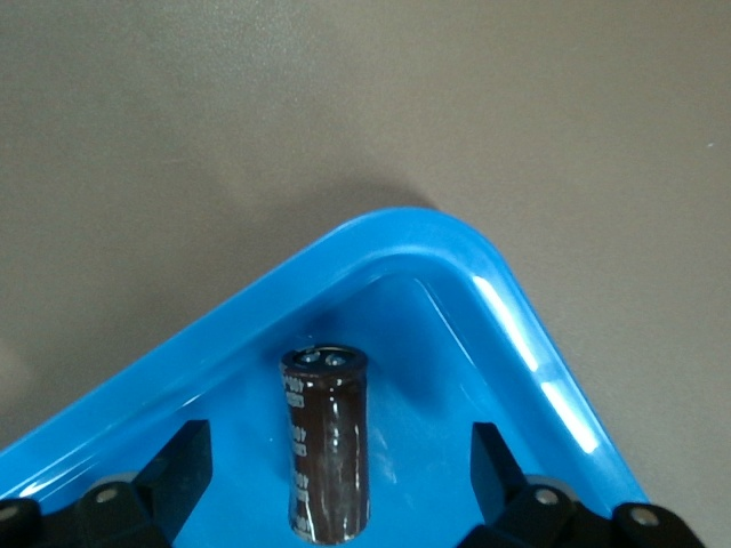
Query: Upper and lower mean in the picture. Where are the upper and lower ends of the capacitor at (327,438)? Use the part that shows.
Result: (322,344) and (332,545)
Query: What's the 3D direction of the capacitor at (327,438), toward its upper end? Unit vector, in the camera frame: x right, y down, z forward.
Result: x=-0.03, y=-0.98, z=-0.17
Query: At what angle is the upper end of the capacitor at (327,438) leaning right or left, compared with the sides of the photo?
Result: 3° left
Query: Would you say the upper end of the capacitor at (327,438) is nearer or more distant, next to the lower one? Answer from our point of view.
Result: nearer
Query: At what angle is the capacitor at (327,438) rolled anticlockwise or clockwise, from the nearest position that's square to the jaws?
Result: 0°
